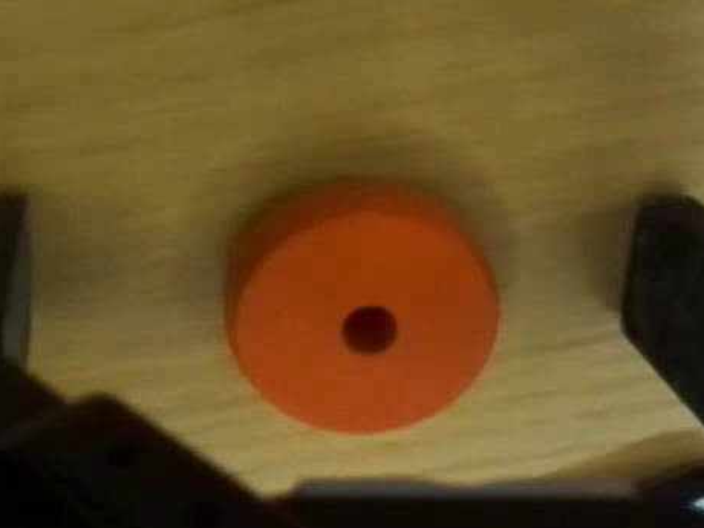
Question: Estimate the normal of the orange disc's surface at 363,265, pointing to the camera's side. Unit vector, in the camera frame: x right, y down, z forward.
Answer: (0.15, 0.48, -0.86)

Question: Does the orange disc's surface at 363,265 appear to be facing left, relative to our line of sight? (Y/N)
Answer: N

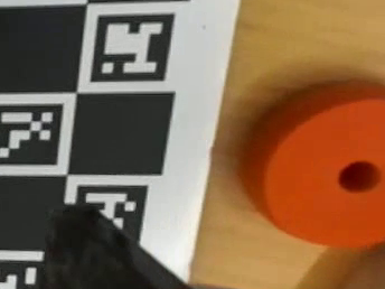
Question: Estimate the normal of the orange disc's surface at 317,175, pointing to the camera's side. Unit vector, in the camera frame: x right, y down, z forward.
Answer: (0.30, 0.40, -0.87)

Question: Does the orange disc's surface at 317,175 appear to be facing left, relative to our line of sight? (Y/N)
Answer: N

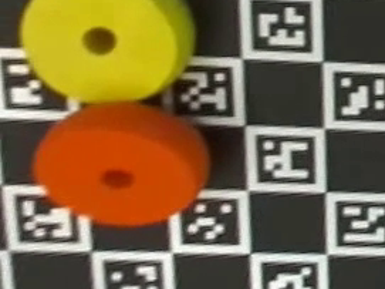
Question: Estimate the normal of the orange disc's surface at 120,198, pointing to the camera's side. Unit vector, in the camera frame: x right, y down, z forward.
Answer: (-0.33, 0.66, -0.68)

